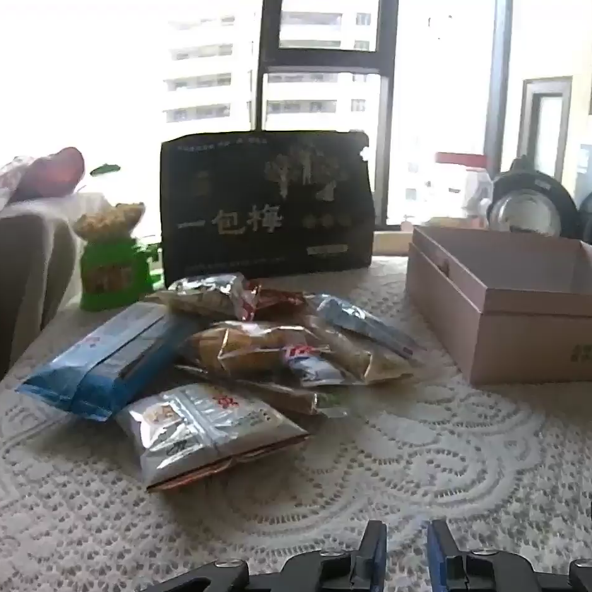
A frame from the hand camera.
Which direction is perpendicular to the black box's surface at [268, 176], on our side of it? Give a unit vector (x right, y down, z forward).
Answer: x=0.27, y=0.05, z=-0.96
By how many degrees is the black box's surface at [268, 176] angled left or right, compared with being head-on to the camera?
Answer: right by 13 degrees
